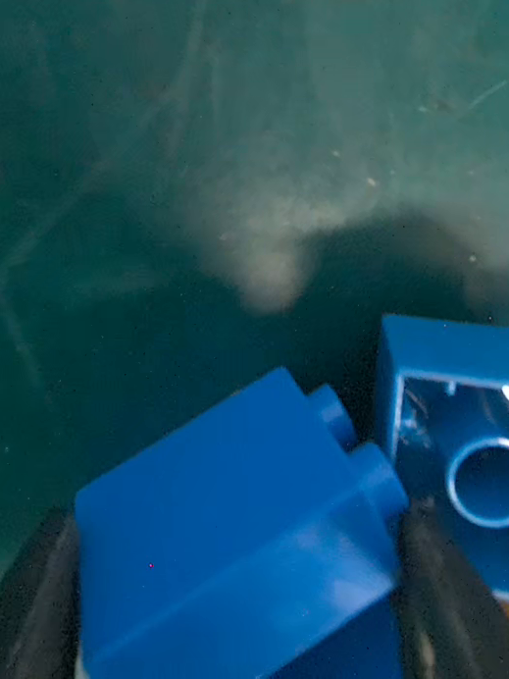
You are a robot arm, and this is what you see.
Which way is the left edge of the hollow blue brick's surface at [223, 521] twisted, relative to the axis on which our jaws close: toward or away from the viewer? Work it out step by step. Normal (right, down, forward): [-0.32, -0.68, -0.66]
Line between the fingertips: [1.00, -0.01, 0.04]
Result: Away.
